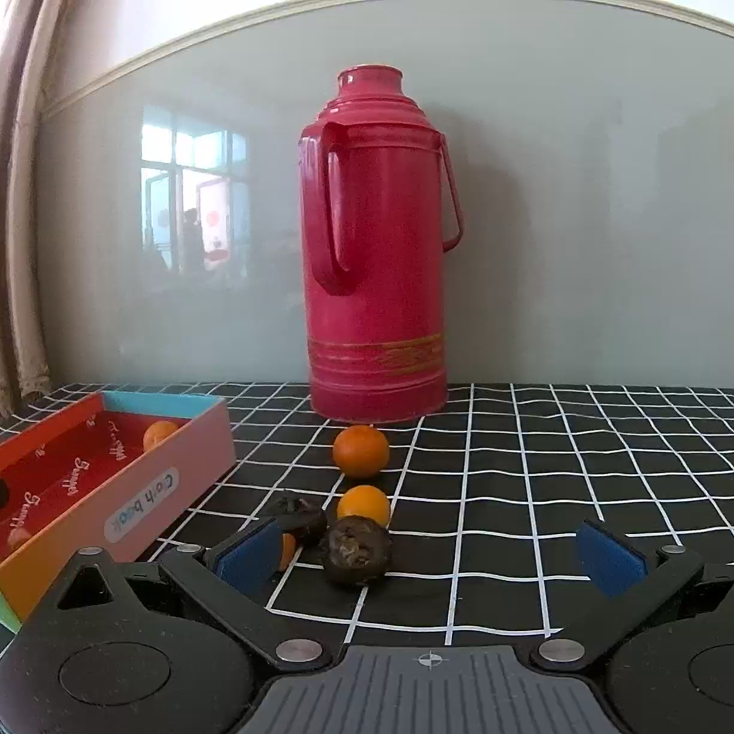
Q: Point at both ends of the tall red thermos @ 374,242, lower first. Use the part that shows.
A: 376,423 and 378,64
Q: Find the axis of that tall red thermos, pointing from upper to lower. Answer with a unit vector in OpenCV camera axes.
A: [0.03, 0.96, 0.29]
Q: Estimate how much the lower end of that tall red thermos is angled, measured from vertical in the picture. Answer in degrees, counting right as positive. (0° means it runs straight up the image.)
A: 0
